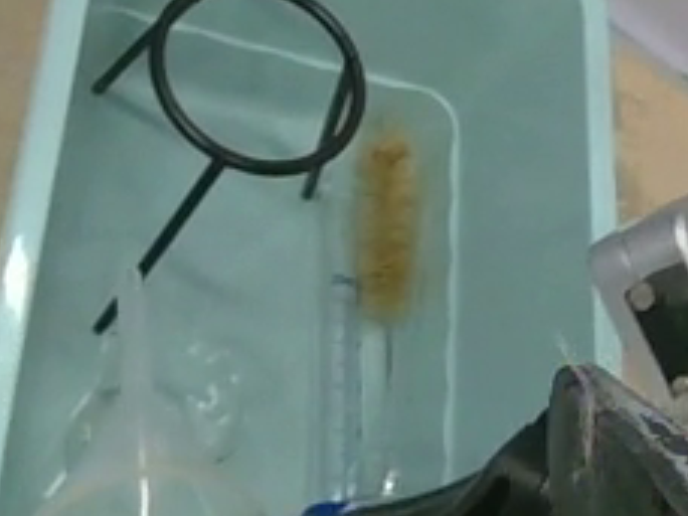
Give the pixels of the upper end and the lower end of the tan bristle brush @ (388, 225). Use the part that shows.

(390, 128) and (386, 324)

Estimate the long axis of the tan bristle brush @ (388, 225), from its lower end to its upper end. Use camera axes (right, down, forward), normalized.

(0.03, -0.94, 0.34)

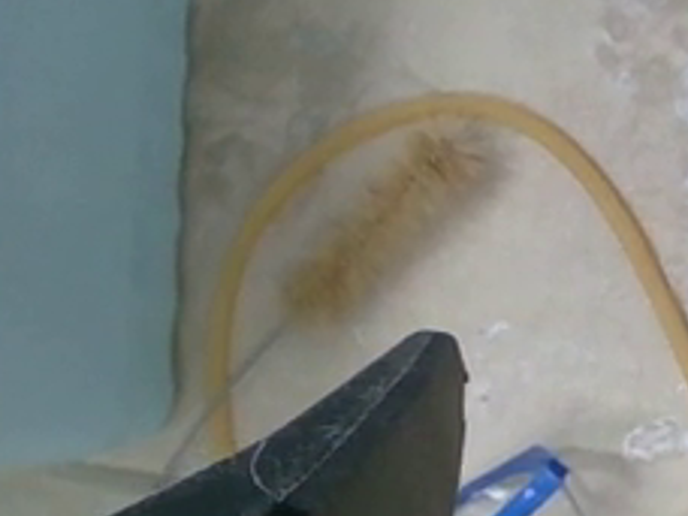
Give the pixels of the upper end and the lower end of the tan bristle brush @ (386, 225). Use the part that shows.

(478, 131) and (291, 321)

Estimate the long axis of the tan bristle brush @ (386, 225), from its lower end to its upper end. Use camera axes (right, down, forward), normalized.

(0.67, -0.71, -0.23)

